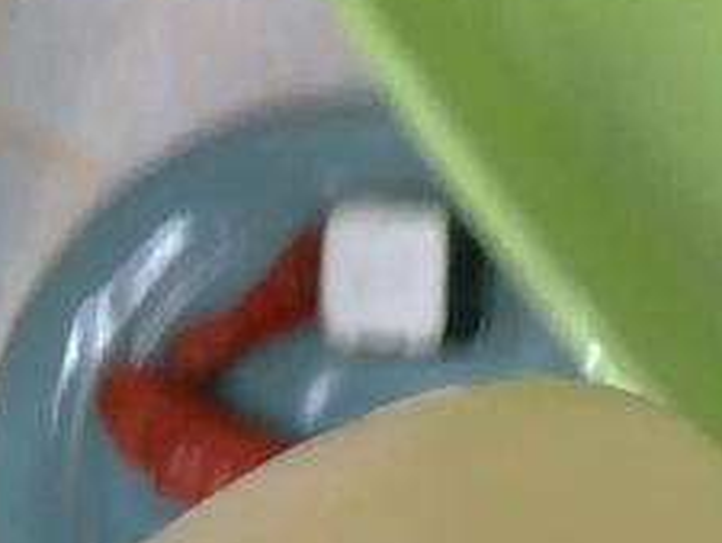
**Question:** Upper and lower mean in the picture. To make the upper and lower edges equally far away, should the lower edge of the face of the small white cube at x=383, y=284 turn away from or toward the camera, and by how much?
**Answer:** Turn it away from the camera by 4 degrees.

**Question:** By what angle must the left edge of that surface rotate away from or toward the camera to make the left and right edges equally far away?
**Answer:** Turn it toward the camera by 33 degrees.

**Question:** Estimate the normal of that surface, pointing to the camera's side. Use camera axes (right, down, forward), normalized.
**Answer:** [-0.56, -0.07, -0.83]

